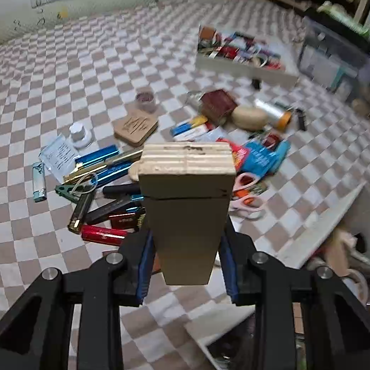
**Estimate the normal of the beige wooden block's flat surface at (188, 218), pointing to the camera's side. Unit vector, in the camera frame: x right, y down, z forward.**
(0.02, 0.71, -0.70)

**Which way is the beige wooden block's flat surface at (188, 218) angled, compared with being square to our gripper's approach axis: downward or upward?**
Downward

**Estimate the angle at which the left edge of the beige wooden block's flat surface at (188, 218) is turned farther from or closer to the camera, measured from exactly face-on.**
3° closer to the camera

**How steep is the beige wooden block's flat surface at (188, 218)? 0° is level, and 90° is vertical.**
75°

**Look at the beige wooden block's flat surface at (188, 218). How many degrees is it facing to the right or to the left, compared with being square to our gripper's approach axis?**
1° to the right

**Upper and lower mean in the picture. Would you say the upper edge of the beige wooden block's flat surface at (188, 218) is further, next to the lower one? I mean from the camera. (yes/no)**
No

